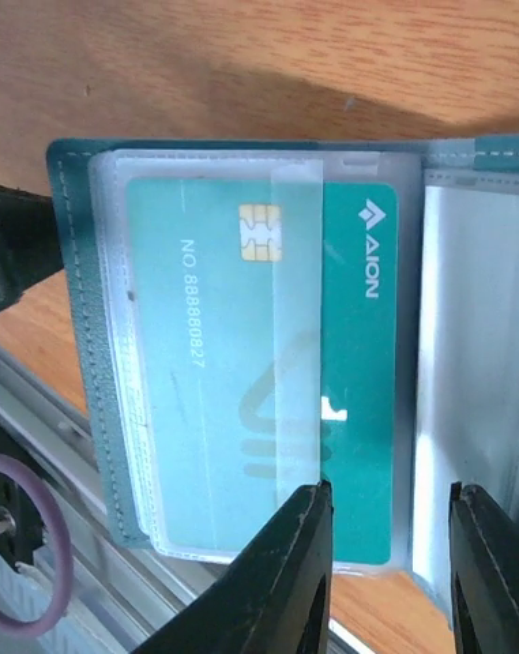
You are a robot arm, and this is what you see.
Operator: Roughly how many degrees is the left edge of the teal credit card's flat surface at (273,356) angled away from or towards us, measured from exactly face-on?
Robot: 24° away
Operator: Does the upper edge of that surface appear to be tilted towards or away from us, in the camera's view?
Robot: towards
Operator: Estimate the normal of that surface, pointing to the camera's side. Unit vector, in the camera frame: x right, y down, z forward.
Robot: x=-0.41, y=0.27, z=-0.87
